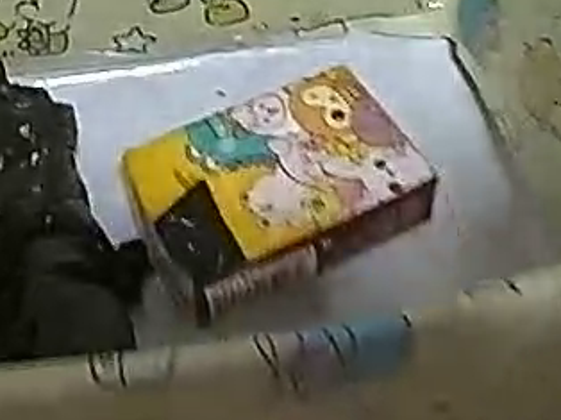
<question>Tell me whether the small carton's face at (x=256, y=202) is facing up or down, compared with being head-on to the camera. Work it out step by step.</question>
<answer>Normal (right, down, forward): x=0.00, y=-0.45, z=-0.90
Result: up</answer>
